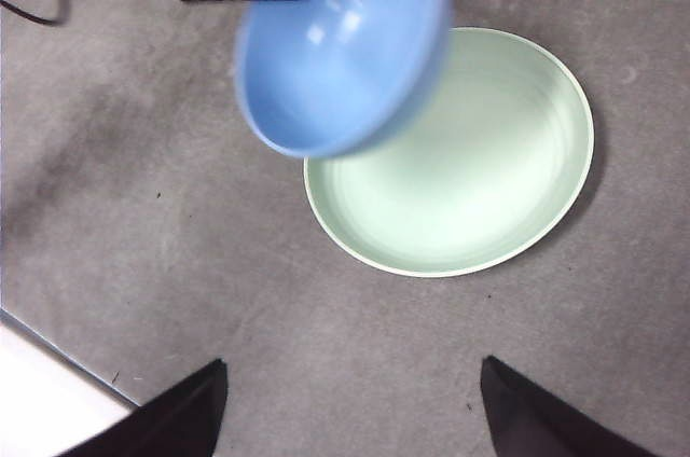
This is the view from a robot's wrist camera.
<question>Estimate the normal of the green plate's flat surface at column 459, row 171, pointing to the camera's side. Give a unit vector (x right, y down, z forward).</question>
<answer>(-0.30, -0.40, -0.87)</answer>
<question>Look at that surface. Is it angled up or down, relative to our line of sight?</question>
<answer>up</answer>
